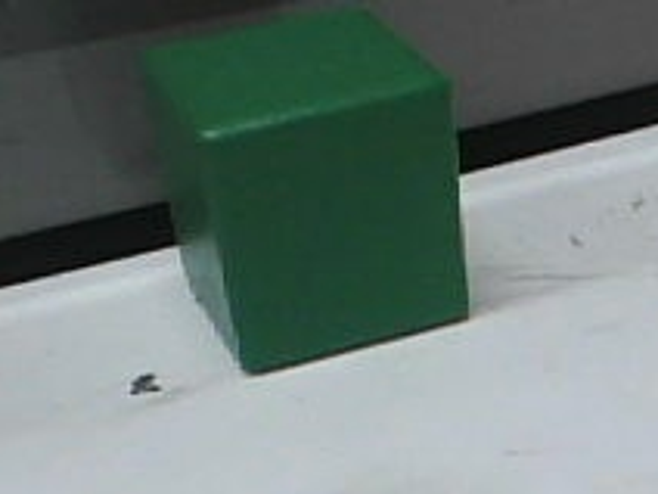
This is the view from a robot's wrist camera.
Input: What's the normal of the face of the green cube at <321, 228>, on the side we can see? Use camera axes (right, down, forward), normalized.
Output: [0.27, 0.36, -0.89]
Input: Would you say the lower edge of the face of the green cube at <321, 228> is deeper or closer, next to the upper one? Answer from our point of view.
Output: Deeper
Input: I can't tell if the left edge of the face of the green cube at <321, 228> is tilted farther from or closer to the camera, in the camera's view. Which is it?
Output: Closer to the camera
